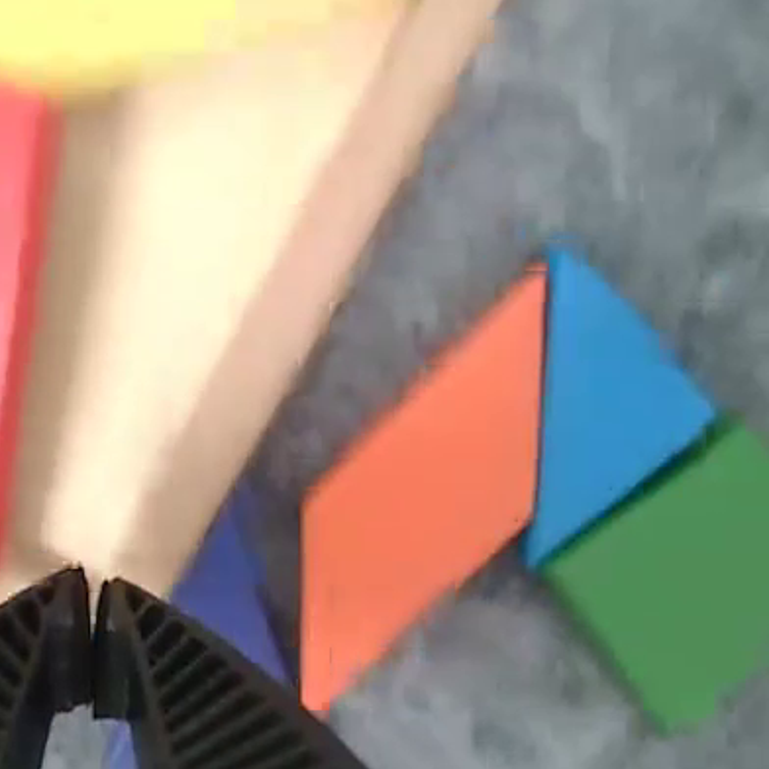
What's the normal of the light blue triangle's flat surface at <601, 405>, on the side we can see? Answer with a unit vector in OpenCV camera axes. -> x=0.16, y=0.15, z=-0.98
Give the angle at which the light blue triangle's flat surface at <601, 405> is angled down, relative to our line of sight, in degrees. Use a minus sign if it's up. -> 11
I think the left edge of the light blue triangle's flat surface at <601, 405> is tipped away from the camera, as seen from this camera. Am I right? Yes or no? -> No.
